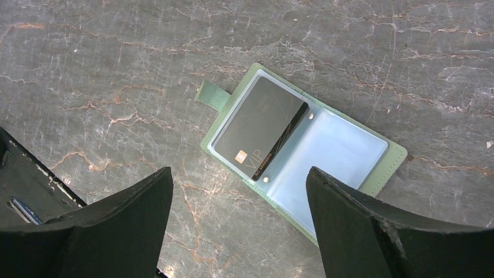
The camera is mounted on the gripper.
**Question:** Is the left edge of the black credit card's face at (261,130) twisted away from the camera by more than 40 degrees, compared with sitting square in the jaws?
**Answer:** No.

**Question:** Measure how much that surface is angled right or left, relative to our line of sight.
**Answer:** Left by 14 degrees.

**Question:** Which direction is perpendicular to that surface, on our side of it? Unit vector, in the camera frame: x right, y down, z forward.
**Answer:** (-0.29, -0.07, -0.95)

